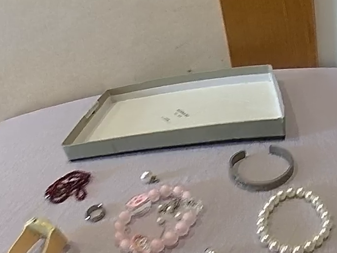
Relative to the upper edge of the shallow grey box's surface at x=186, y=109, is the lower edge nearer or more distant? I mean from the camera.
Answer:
nearer
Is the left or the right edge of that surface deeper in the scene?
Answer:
left
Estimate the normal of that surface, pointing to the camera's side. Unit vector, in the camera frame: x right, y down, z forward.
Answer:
[-0.26, -0.85, -0.47]
